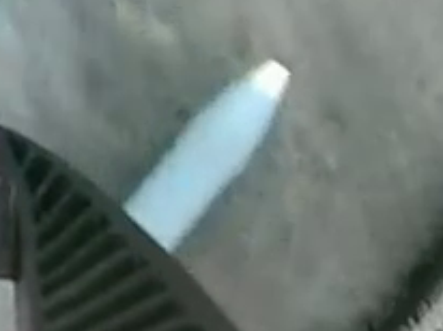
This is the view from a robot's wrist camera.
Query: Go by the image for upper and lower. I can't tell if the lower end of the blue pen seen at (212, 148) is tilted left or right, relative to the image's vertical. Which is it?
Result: left
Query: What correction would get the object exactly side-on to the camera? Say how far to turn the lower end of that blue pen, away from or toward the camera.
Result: turn it away from the camera by 4°
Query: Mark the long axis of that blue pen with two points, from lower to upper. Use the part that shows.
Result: (145, 232) and (279, 64)
